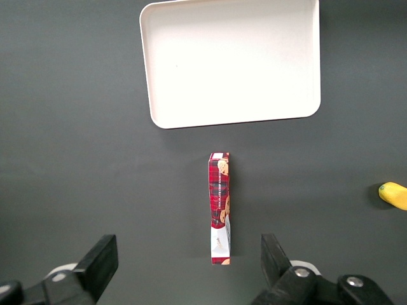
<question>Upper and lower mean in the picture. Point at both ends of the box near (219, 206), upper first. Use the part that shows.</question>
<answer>(217, 152) and (222, 264)</answer>
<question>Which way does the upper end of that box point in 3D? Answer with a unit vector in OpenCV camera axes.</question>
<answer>[-0.06, -0.98, -0.21]</answer>
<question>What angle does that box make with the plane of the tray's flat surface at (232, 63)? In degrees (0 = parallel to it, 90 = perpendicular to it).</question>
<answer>3 degrees</answer>
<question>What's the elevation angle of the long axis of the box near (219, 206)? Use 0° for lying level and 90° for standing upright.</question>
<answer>4 degrees</answer>
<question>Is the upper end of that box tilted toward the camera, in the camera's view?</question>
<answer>yes</answer>
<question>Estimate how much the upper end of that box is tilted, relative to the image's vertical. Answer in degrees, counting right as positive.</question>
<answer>-3</answer>
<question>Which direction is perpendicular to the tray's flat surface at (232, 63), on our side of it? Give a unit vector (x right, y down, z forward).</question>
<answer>[-0.04, 0.16, -0.99]</answer>
